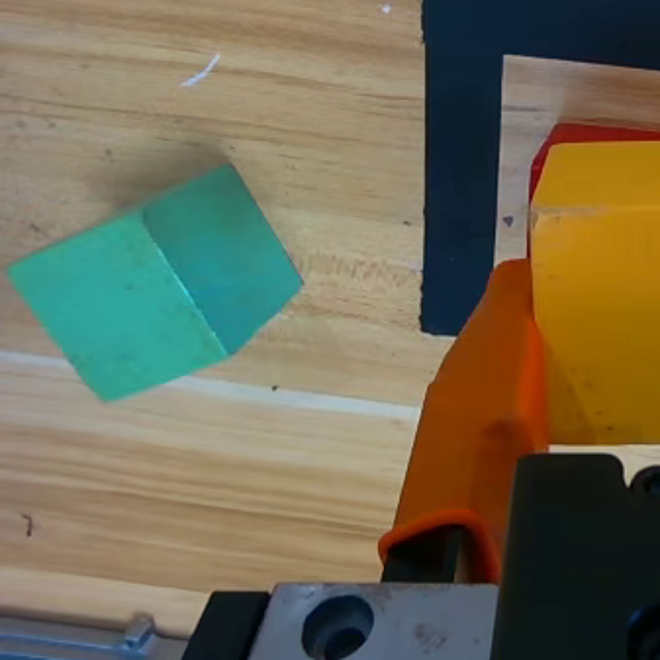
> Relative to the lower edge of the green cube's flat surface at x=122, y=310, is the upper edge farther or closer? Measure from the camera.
Closer.
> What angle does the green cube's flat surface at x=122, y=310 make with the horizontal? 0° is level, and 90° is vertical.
1°.
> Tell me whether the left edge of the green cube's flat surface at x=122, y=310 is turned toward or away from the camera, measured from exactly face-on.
Away from the camera.
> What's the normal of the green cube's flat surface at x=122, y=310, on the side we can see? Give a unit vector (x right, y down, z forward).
x=-0.38, y=0.46, z=-0.80
